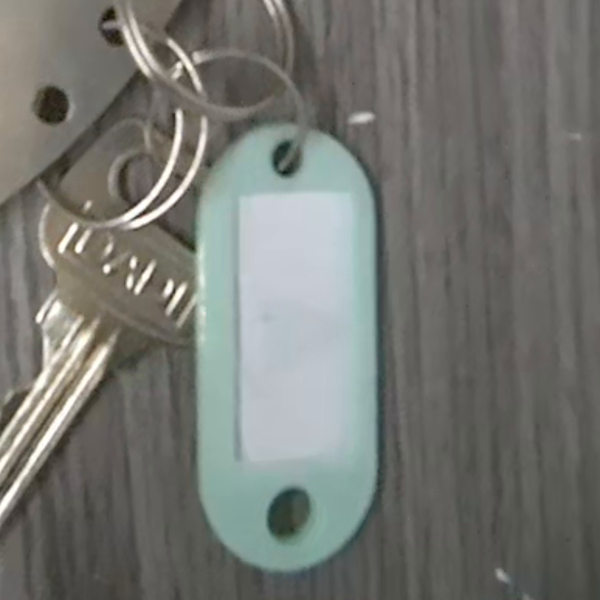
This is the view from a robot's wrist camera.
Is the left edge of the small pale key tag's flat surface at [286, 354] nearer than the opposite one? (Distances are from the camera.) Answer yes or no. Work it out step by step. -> Normal (right, down, forward): [0.23, 0.18, -0.96]
Result: Yes.
